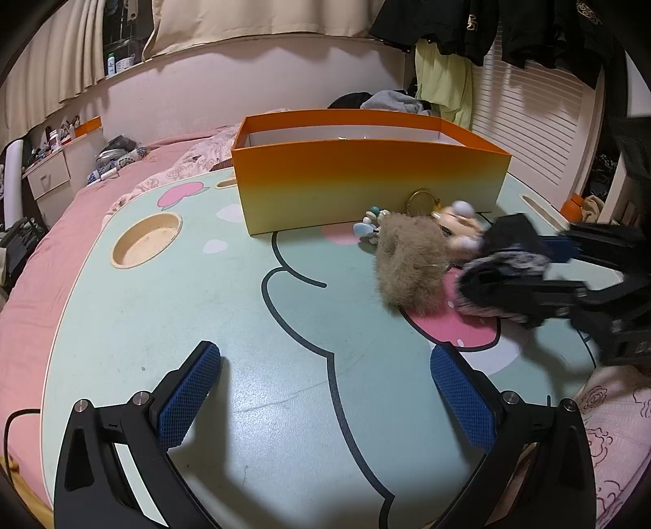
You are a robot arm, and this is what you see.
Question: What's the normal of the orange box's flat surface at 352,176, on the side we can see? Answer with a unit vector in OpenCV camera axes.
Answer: [0.22, 0.71, -0.67]

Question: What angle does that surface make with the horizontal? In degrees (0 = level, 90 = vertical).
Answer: 87°.

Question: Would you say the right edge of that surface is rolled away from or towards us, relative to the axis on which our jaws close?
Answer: Away.

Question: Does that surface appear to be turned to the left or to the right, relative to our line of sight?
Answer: Right.

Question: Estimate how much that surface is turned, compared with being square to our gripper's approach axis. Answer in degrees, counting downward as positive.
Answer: 33

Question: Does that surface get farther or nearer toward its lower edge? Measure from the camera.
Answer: Farther.

